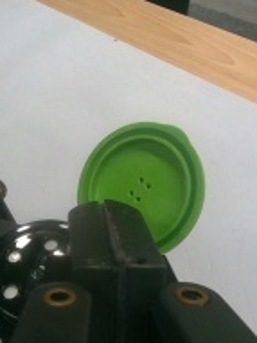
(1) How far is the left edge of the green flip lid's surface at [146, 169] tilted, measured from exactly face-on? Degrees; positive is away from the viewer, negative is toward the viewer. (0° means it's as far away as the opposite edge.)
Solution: 26
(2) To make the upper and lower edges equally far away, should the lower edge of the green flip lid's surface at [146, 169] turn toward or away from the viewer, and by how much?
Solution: turn it toward the viewer by 1°
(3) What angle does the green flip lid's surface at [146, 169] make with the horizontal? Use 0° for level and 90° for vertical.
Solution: 49°
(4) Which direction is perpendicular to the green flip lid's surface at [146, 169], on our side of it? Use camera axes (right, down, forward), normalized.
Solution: x=-0.48, y=0.01, z=-0.87
